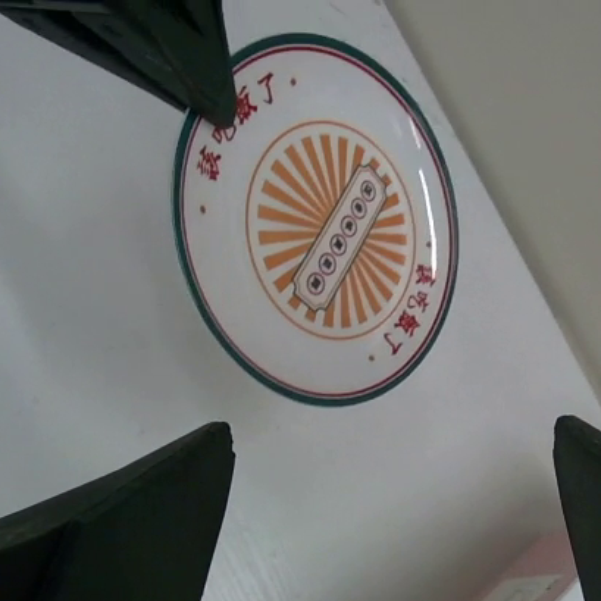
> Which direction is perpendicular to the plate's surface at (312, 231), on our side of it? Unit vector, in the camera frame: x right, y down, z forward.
[0.34, -0.14, -0.93]
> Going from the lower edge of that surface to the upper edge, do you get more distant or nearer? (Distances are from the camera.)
more distant
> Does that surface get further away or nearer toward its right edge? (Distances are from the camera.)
further away
